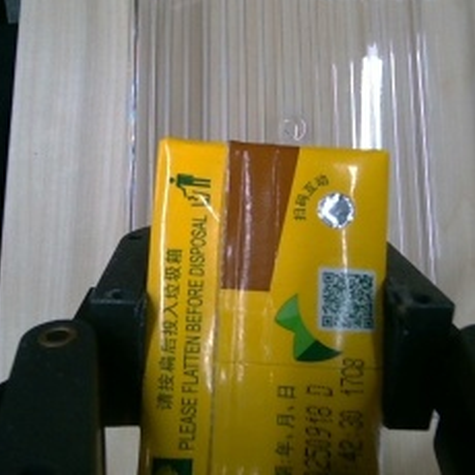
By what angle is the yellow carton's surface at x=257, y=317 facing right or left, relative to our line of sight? 6° right
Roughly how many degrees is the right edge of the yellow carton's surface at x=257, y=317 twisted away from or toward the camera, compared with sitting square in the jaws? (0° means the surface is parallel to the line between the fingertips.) 1° toward
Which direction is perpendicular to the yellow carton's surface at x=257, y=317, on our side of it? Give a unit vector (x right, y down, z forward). [0.06, -0.04, -1.00]
